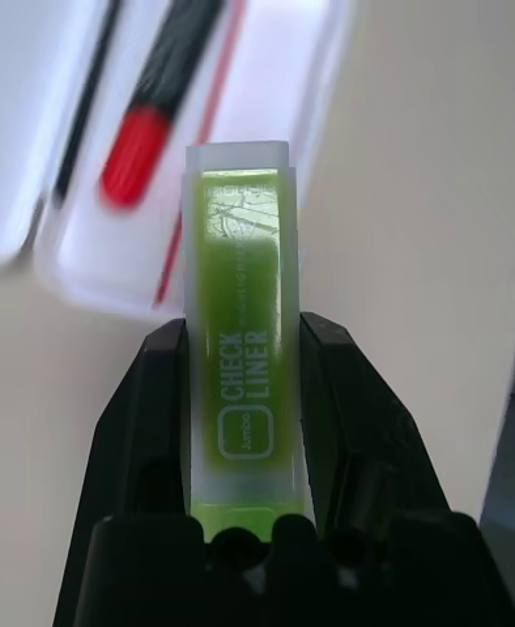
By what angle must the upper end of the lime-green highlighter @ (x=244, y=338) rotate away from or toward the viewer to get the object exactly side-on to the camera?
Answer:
Turn it away from the viewer by 3°
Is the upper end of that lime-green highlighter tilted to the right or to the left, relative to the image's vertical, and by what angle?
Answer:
To the left by 2°
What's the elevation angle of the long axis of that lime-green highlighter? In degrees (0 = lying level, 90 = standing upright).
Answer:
7°
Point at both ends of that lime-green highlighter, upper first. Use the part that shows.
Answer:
(x=236, y=142) and (x=252, y=540)
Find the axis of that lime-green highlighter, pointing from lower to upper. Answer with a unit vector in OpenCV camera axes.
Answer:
[-0.04, -1.00, 0.00]
